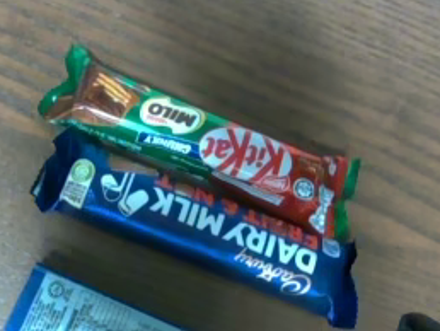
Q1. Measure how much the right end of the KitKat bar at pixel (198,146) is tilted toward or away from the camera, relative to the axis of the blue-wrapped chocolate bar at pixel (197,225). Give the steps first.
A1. Ends: right (357,215); left (49,80)
Axis, left to right (right, down, forward): [0.90, 0.40, 0.16]
Other ends: right (365,293); left (43,163)
Other axis, left to right: [0.91, 0.37, 0.17]
Result: 1 degree toward the camera.

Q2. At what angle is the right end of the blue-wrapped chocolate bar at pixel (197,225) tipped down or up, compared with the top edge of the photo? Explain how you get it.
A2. Ends: right (365,293); left (43,163)
Result: 22 degrees down.

